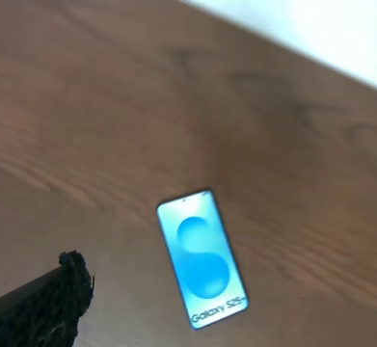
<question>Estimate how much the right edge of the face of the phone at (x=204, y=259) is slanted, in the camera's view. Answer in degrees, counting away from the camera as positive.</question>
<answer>6</answer>
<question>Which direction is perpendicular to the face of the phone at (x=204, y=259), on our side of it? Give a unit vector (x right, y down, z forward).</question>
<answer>x=0.06, y=-0.28, z=-0.96</answer>
